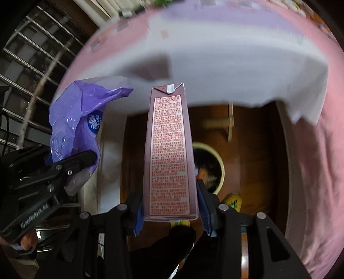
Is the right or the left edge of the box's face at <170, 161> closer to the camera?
The right edge
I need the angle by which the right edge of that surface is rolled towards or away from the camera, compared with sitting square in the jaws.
Towards the camera by 8°
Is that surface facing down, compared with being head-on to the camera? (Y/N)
N
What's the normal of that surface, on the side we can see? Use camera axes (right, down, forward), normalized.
(-0.13, -0.50, -0.86)
